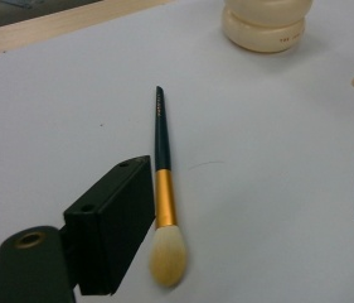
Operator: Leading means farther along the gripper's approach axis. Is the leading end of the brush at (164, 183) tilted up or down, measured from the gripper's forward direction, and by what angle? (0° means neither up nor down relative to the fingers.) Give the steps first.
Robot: Ends: upper (158, 87); lower (171, 286)
Axis, lower to upper (right, down, forward): [-0.08, -0.76, 0.65]
Fingers: [0.20, -0.32, 0.93]
Result: up by 32 degrees
